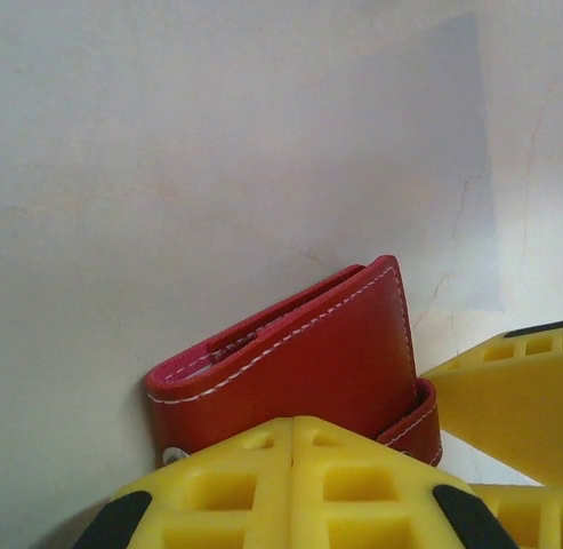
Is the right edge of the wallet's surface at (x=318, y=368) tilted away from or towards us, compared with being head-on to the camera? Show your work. Normal (right, down, forward): (0.69, 0.00, -0.73)
Result: away
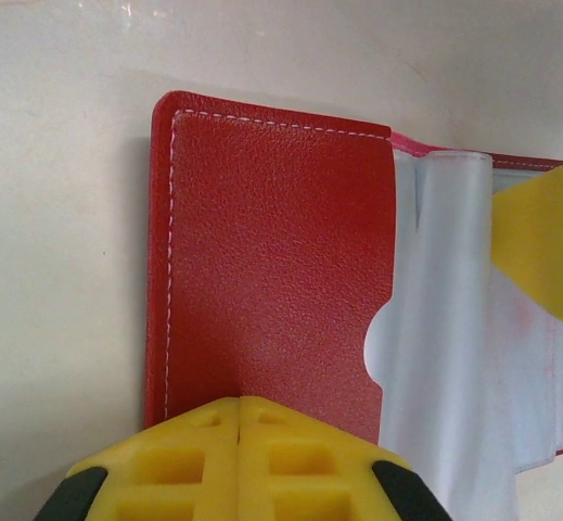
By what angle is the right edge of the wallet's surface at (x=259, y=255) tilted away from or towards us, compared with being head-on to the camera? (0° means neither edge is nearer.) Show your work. Normal (right, down, forward): (0.49, 0.08, -0.87)
Result: away by 27°
